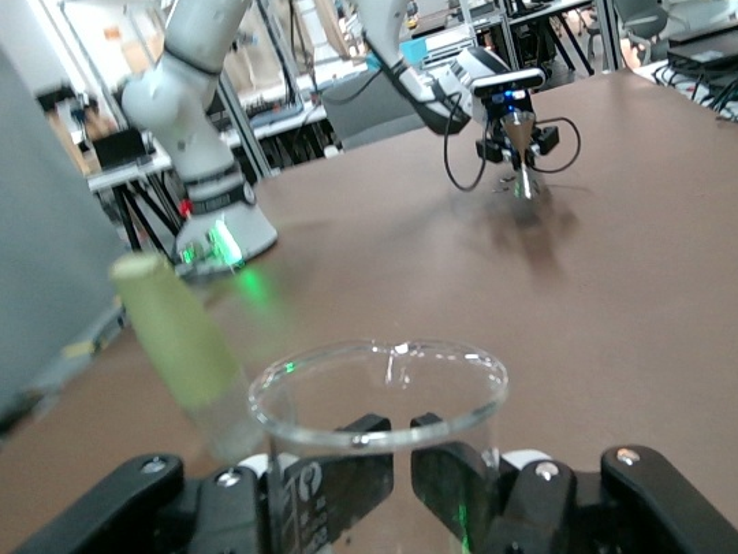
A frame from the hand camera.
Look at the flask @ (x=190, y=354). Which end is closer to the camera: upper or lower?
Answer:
upper
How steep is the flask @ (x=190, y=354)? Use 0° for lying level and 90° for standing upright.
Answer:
87 deg
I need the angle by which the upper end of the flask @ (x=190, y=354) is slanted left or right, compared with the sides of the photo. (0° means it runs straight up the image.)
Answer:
left by 29 deg
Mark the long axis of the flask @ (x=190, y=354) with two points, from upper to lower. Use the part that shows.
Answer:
(x=132, y=251) and (x=247, y=456)
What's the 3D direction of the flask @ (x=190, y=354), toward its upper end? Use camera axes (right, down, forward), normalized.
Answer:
x=-0.34, y=-0.86, z=-0.39
